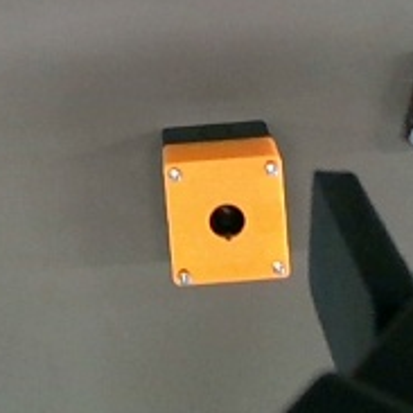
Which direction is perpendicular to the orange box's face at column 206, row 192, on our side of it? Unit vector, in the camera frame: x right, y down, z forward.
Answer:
[0.04, 0.40, -0.91]
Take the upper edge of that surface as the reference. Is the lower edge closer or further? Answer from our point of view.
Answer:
further
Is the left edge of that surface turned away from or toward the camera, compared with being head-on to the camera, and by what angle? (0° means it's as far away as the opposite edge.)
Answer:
3 degrees toward the camera
